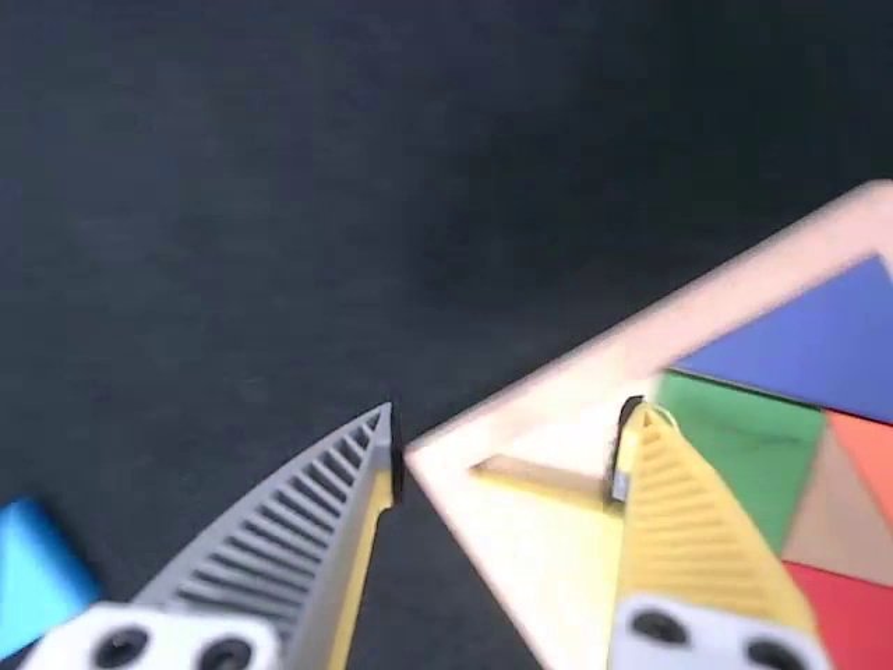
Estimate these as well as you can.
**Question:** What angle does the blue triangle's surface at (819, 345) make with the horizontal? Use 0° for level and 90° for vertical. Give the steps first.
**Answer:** Normal (right, down, forward): x=-0.11, y=0.24, z=-0.96
Up: x=-0.09, y=0.22, z=-0.97
Result: 2°

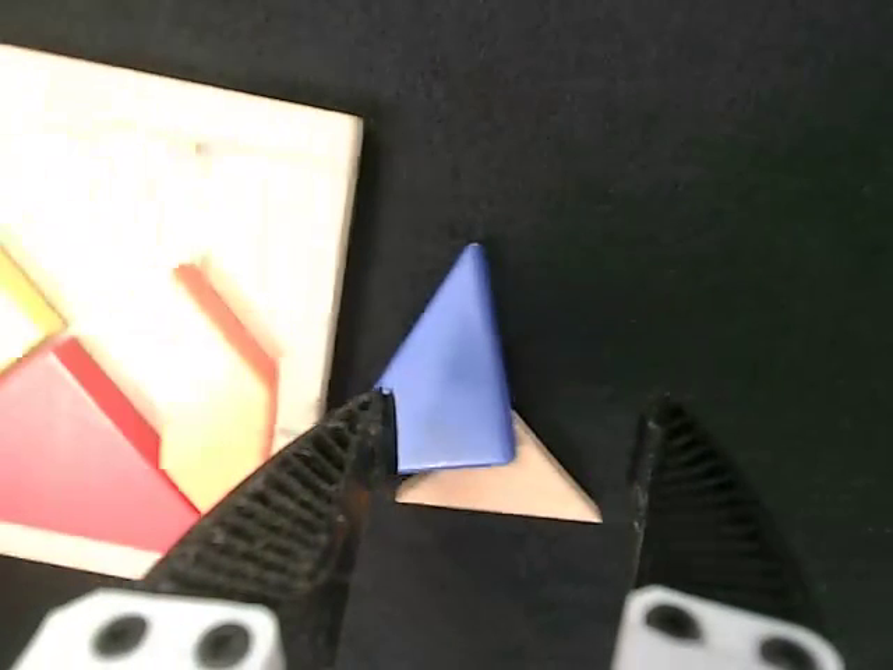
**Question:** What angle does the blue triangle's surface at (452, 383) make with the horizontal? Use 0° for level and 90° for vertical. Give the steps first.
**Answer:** Normal (right, down, forward): x=-0.20, y=0.16, z=-0.97
Up: x=-0.02, y=0.30, z=-0.95
Result: 13°

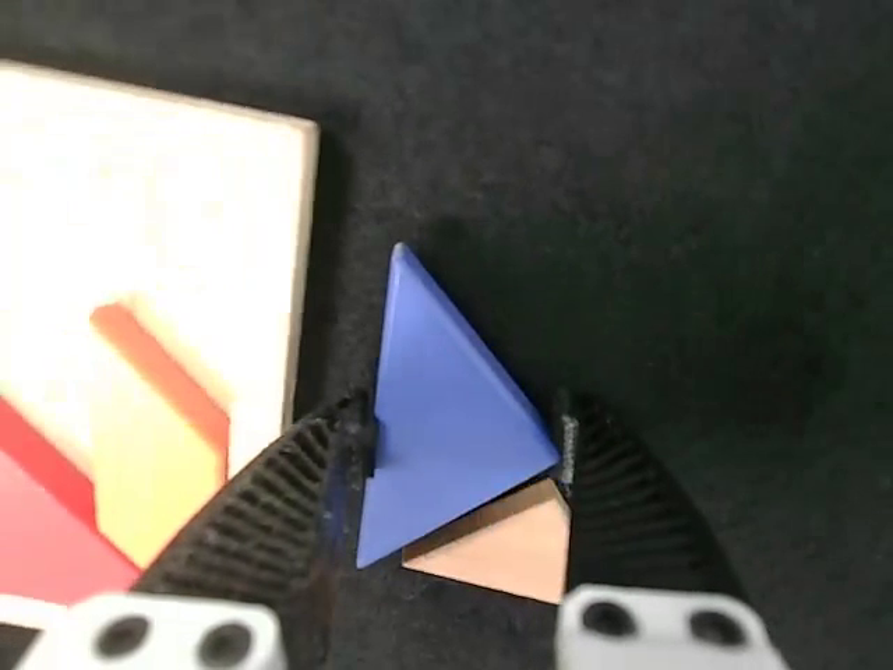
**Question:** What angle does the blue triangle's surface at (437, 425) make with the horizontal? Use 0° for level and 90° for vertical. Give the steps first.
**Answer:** Normal (right, down, forward): x=-0.08, y=0.44, z=-0.89
Up: x=-0.02, y=0.42, z=-0.91
Result: 4°

